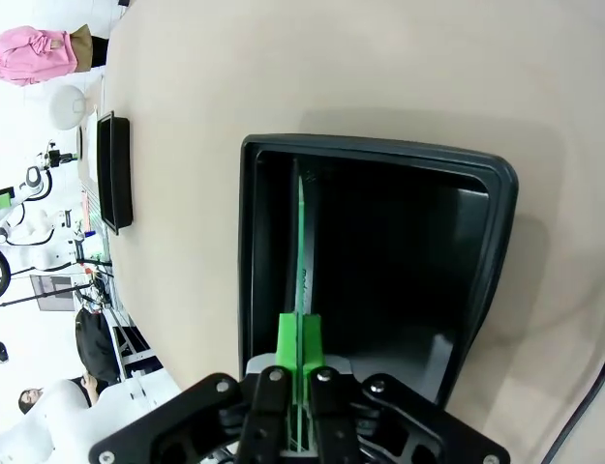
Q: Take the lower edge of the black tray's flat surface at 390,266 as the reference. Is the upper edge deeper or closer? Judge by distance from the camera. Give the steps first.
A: Normal (right, down, forward): [-0.74, 0.15, -0.65]
Result: closer
